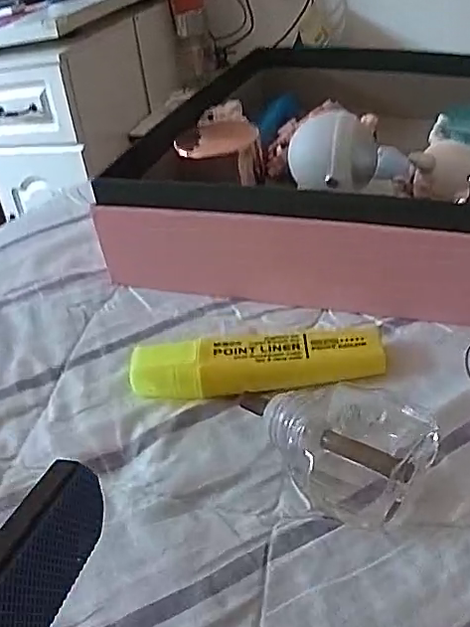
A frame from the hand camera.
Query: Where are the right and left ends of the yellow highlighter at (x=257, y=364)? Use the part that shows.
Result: (x=384, y=346) and (x=129, y=380)
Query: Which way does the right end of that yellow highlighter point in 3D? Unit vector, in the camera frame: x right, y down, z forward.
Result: [0.99, -0.13, -0.03]
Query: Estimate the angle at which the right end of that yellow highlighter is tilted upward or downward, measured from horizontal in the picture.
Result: up by 8 degrees
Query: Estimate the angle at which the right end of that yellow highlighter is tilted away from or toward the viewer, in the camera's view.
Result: 0 degrees
